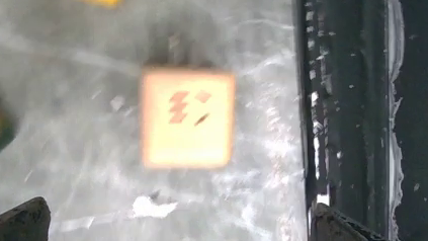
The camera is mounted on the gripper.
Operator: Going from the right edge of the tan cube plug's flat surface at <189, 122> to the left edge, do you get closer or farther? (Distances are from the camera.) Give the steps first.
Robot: Normal (right, down, forward): (0.21, 0.19, -0.96)
Result: closer
